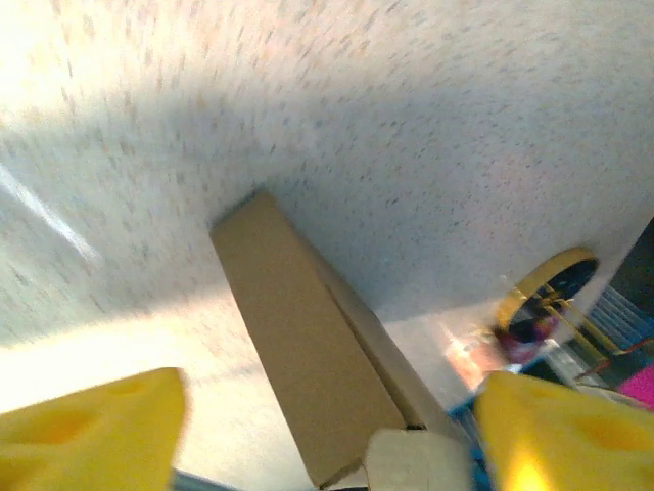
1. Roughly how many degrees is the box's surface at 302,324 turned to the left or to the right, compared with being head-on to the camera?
To the left by 27°
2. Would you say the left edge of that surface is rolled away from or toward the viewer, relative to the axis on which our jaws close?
Away from the viewer
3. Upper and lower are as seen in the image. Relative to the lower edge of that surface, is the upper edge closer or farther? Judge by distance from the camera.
Farther
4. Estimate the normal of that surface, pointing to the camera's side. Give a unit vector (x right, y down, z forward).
x=-0.40, y=-0.40, z=-0.83
